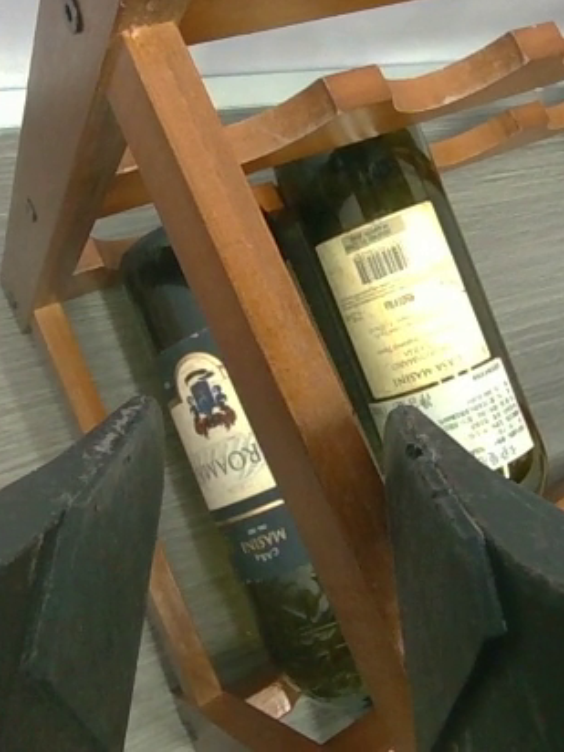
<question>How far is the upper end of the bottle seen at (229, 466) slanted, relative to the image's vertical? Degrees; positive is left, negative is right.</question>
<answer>22</answer>
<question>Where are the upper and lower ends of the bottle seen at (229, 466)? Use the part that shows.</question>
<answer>(136, 239) and (331, 712)</answer>
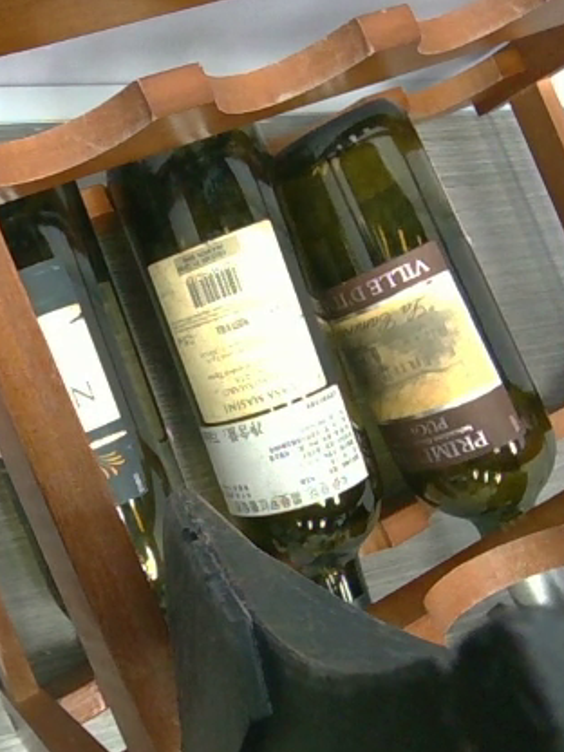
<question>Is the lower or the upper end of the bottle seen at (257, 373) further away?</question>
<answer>The lower end.</answer>
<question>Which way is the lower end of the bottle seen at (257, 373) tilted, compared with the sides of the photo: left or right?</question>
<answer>Right.</answer>
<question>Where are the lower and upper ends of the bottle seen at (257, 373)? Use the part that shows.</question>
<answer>(344, 608) and (171, 144)</answer>
